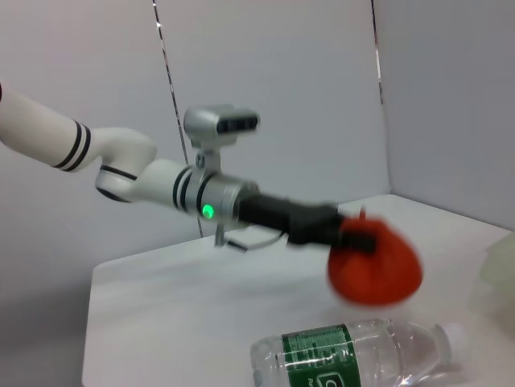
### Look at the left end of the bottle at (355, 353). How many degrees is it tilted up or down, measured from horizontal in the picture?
6 degrees down

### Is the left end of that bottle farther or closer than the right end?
closer

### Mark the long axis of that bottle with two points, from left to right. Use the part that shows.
(251, 364) and (467, 342)

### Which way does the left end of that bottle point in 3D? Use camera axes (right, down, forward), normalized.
x=-0.99, y=0.05, z=-0.14

